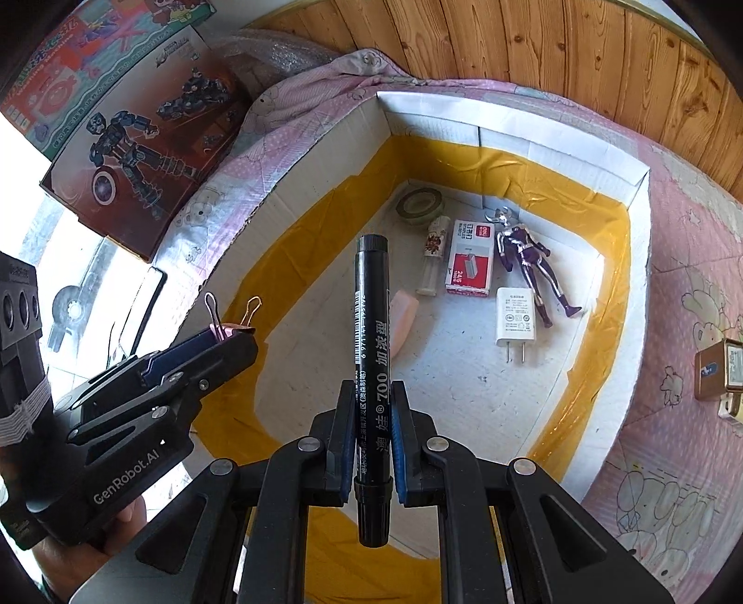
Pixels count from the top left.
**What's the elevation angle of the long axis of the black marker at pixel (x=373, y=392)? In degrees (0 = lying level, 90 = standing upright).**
9°

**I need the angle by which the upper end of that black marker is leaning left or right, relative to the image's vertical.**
0°

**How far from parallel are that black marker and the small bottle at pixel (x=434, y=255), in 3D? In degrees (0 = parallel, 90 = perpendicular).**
14°

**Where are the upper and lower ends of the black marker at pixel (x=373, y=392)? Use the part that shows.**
(x=372, y=234) and (x=374, y=547)

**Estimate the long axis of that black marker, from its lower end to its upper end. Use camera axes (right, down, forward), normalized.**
[-0.01, -0.97, 0.22]

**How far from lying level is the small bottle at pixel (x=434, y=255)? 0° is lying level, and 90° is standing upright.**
5°

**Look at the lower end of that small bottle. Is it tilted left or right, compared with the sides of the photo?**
left

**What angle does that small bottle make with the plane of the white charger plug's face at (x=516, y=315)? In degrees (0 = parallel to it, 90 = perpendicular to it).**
8°

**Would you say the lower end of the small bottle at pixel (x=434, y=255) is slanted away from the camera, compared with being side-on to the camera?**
no

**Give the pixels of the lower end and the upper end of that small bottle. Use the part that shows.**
(x=426, y=296) and (x=441, y=214)

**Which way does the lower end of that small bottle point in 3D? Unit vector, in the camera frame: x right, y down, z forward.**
[-0.23, 0.95, -0.20]

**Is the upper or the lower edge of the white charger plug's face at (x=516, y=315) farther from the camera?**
upper

